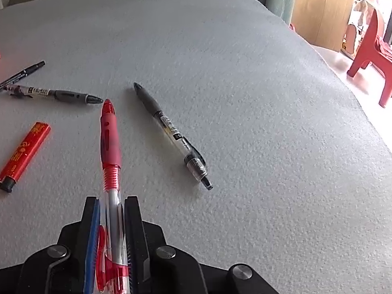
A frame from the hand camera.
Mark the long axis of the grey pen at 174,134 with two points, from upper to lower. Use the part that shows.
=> 134,83 and 212,188
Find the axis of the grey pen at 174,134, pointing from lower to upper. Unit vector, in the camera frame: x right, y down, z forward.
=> x=-0.54, y=-0.70, z=0.47
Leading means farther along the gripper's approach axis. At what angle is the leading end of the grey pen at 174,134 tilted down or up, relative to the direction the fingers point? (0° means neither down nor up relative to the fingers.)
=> Up by 32 deg.
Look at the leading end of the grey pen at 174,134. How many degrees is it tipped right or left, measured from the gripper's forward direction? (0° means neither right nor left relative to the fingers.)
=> Left by 24 deg.
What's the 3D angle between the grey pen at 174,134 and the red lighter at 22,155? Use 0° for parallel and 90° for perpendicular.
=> 41 deg.
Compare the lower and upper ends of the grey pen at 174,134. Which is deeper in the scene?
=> The upper end.
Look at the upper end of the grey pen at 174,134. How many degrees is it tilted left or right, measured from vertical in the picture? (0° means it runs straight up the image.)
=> Left by 37 deg.
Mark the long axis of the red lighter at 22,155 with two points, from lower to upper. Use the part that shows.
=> 0,189 and 45,122
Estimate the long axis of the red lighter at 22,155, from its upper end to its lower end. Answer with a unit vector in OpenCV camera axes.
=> x=-0.13, y=0.74, z=-0.66
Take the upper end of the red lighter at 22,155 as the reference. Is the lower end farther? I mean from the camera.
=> Nope.
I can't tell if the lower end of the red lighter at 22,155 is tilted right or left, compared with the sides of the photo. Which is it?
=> Left.
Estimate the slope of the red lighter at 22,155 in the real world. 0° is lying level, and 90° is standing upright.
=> 2 deg.
